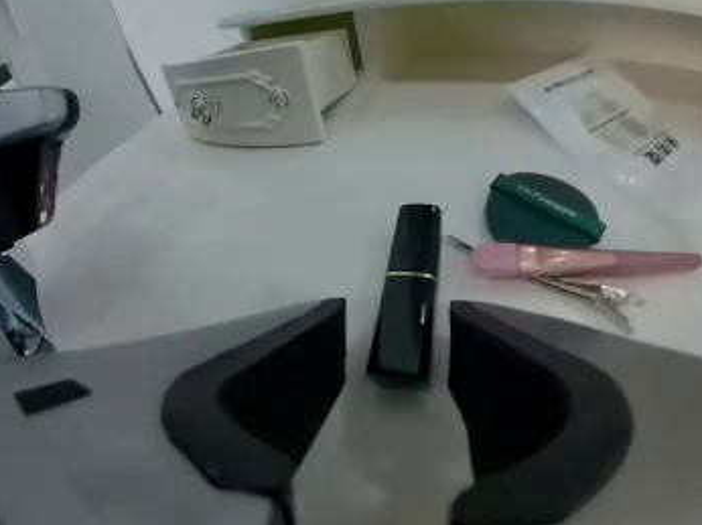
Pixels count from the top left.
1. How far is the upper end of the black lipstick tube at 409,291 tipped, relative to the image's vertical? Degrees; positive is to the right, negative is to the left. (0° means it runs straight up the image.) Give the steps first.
Ends: upper 420,203; lower 397,387
Result: 7
